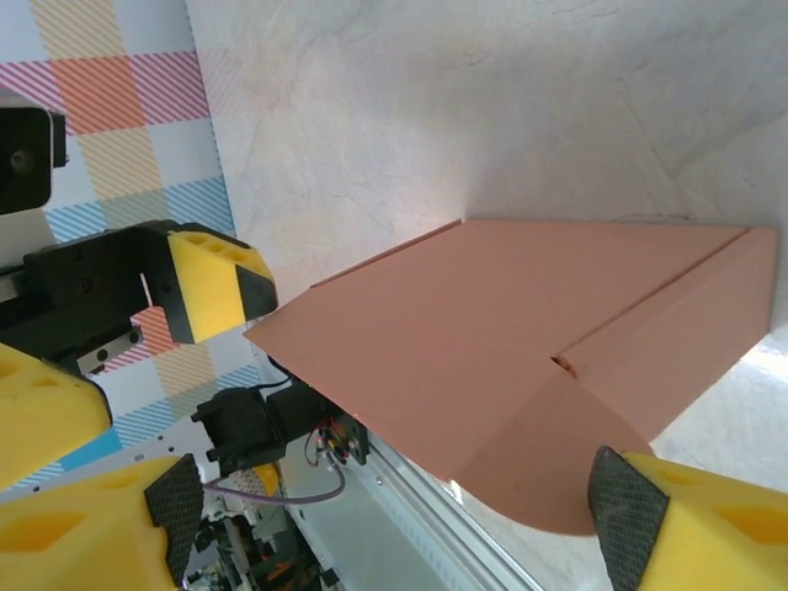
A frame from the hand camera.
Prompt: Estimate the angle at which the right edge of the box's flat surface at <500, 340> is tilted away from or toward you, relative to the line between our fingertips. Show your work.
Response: Normal (right, down, forward): x=-0.26, y=-0.89, z=-0.36
Line between the fingertips: x=1.00, y=-0.01, z=0.00
Result: Toward me by 14 degrees

